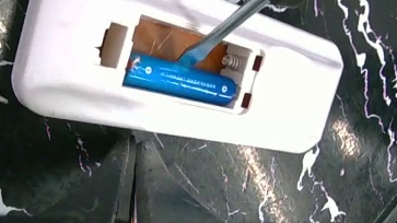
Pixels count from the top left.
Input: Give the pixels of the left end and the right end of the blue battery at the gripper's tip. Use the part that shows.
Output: (126, 68) and (236, 94)
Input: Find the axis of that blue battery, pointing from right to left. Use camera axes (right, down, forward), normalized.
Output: x=-0.81, y=-0.17, z=-0.56
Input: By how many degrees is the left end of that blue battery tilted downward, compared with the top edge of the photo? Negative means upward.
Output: -14
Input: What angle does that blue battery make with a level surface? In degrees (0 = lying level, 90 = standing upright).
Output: 6 degrees
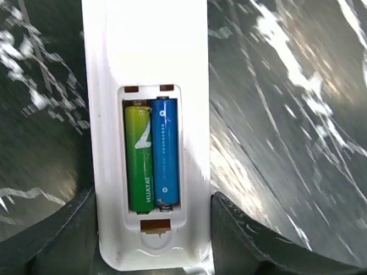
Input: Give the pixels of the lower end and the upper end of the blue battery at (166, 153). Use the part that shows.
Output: (168, 209) and (163, 98)
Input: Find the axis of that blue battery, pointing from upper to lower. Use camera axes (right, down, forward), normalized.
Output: x=0.04, y=0.99, z=0.10
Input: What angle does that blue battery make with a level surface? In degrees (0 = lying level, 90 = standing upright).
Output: 0 degrees
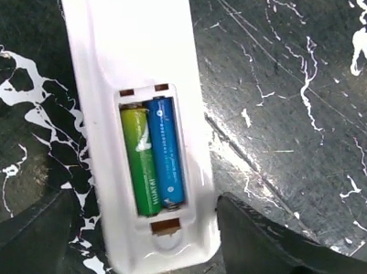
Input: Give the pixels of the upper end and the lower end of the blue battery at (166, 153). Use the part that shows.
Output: (157, 98) and (175, 208)
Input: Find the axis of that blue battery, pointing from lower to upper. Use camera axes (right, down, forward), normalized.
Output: x=-0.15, y=-0.97, z=-0.17
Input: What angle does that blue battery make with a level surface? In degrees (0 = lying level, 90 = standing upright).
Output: 1 degree
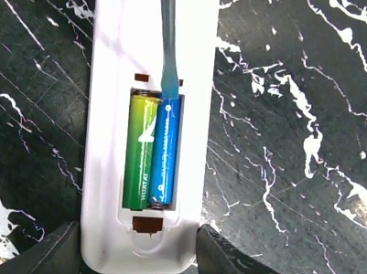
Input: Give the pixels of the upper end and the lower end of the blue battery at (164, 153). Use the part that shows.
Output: (168, 97) and (160, 208)
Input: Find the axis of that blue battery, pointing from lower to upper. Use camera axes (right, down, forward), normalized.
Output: x=0.07, y=-1.00, z=0.02
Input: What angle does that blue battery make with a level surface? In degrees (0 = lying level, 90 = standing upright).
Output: 4 degrees
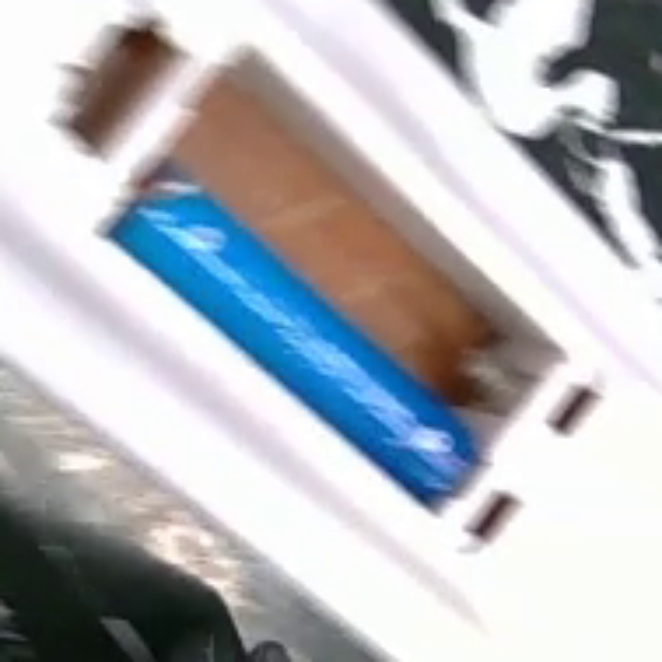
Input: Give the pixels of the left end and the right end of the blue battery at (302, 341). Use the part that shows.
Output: (138, 199) and (464, 481)
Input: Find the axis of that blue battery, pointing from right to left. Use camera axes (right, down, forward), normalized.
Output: x=-0.69, y=-0.60, z=-0.41
